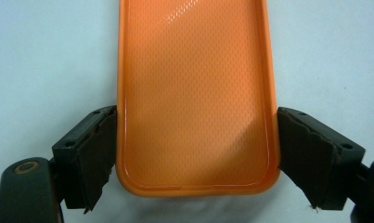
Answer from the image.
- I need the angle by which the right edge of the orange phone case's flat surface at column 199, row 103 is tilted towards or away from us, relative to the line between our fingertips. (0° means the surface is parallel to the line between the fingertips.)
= 1° towards us
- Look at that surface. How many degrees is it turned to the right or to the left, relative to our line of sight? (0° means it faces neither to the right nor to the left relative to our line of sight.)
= 5° to the right
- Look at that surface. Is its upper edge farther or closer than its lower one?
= farther
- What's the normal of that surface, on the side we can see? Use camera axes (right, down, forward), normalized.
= (0.03, -0.16, -0.99)
